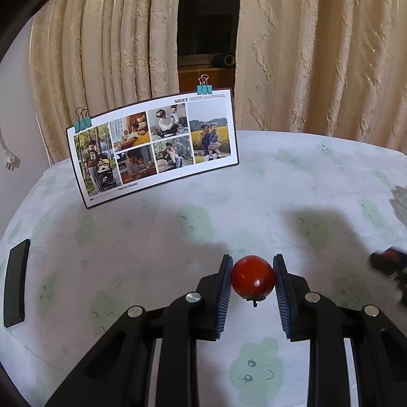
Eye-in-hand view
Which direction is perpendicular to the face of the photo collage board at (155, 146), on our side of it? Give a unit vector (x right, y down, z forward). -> x=0.26, y=0.34, z=-0.90
